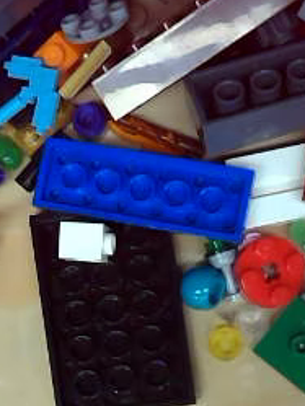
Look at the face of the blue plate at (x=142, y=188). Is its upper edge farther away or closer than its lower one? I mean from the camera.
farther away
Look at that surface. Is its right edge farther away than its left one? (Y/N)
N
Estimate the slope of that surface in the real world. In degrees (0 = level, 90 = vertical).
4 degrees
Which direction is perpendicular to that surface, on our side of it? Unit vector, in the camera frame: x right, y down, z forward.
[-0.14, -0.23, -0.96]
